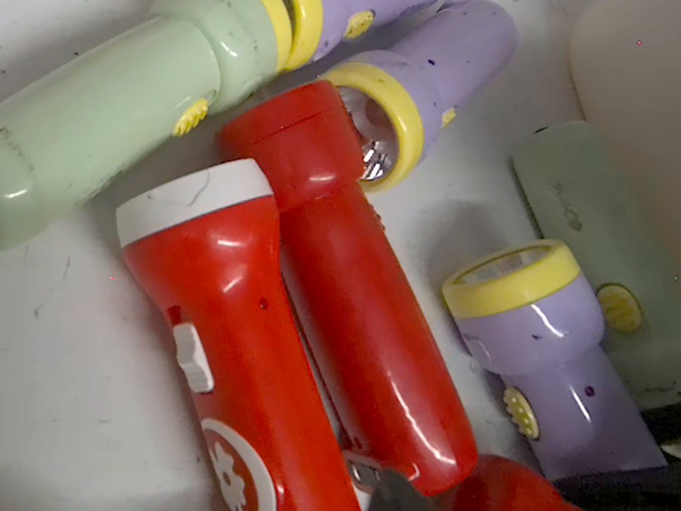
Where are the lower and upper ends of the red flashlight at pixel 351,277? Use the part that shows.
425,496 and 288,91
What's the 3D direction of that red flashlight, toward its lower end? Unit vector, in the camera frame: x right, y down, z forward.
[0.31, 0.95, 0.10]
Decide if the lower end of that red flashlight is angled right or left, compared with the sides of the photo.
right
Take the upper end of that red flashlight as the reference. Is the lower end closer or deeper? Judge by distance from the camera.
deeper
